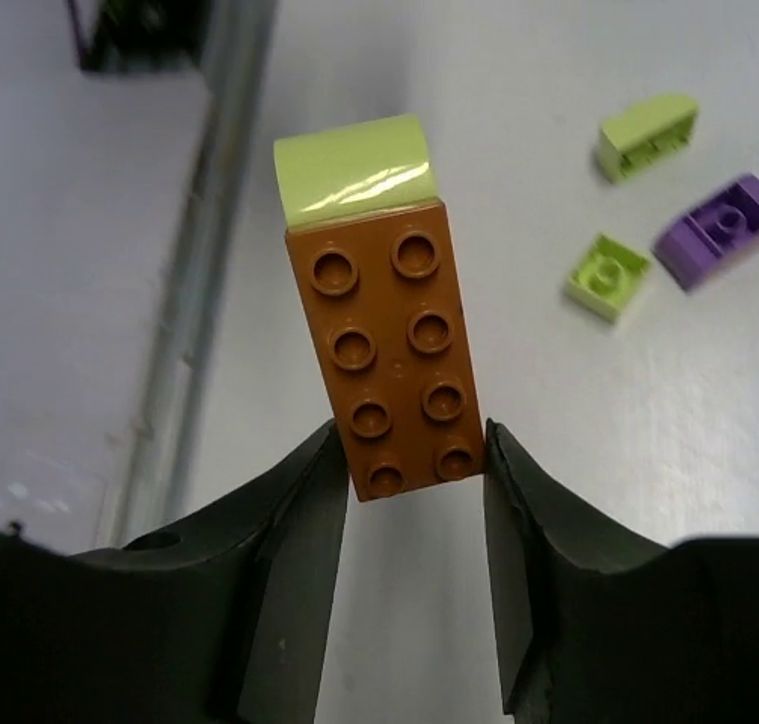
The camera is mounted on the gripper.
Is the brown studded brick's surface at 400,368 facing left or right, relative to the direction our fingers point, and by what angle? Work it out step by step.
Normal (right, down, forward): x=0.00, y=0.29, z=-0.96
Fingers: x=0.07, y=-0.77, z=0.64
Result: 7° right

